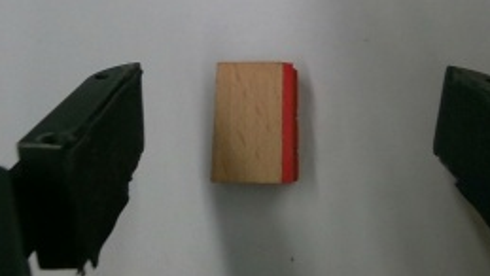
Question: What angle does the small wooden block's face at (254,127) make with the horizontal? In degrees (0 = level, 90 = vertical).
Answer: 1 degree

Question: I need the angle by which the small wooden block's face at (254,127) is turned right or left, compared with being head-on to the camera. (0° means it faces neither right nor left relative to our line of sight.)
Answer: 4 degrees left

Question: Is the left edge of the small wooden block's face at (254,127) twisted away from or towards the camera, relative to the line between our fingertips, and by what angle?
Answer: 5 degrees away

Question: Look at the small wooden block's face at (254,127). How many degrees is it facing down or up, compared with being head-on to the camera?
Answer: 6 degrees up

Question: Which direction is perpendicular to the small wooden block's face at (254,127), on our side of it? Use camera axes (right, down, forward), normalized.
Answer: (-0.09, -0.09, -0.99)

